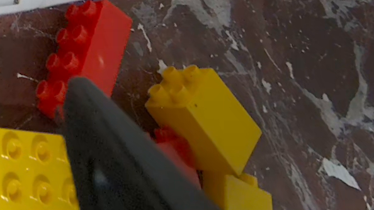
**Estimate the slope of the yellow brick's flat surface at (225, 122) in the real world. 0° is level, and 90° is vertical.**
1 degree

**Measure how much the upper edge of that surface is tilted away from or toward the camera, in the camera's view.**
5 degrees away

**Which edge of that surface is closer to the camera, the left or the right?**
Left

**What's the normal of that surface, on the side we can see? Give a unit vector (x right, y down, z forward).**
(0.70, -0.06, -0.71)

